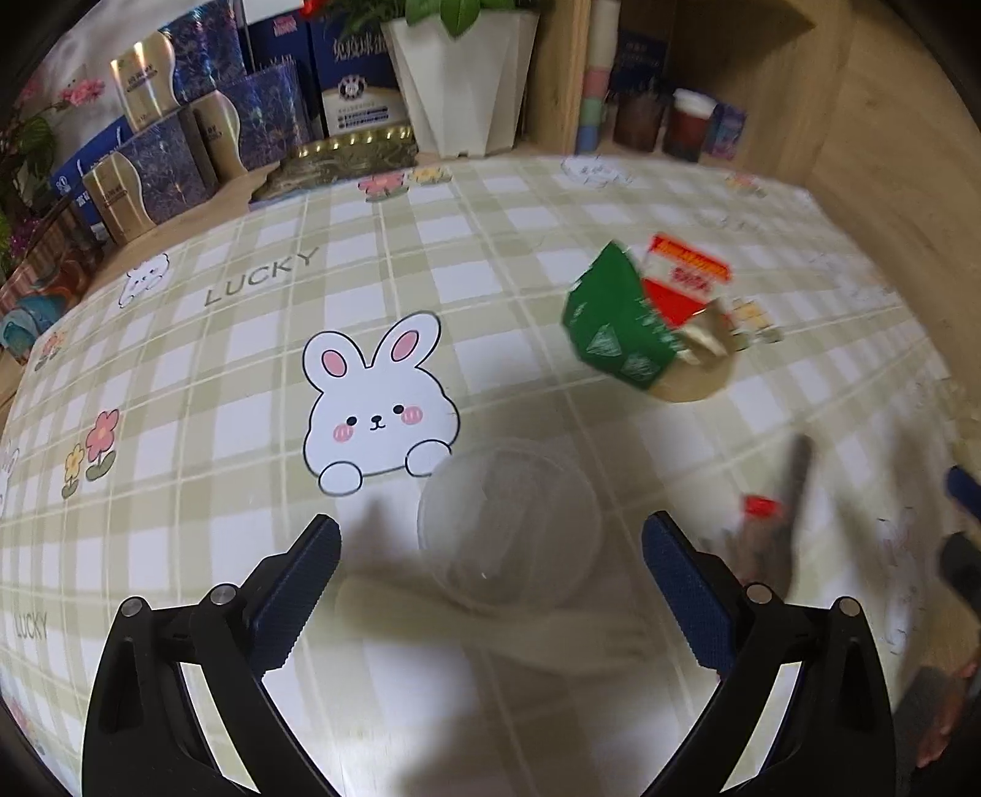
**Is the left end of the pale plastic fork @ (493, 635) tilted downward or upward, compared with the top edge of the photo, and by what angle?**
upward by 8°

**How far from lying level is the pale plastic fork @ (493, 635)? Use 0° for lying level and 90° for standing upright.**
0°

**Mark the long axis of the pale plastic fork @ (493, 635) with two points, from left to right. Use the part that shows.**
(336, 598) and (654, 645)

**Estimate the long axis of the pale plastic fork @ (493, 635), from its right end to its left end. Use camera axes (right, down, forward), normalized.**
(-0.99, -0.15, 0.07)

